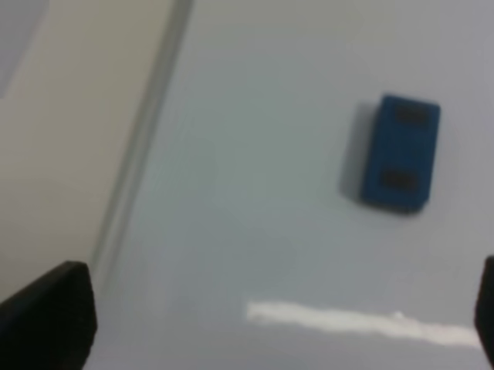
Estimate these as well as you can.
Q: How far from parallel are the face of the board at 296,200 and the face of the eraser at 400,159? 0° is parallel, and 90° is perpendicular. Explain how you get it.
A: Normal (right, down, forward): x=-0.04, y=-0.34, z=-0.94
Other normal: x=-0.09, y=-0.32, z=-0.94
Result: 3 degrees
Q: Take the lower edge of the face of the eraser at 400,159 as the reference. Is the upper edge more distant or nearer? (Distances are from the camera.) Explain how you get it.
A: Normal (right, down, forward): x=-0.09, y=-0.32, z=-0.94
Result: more distant
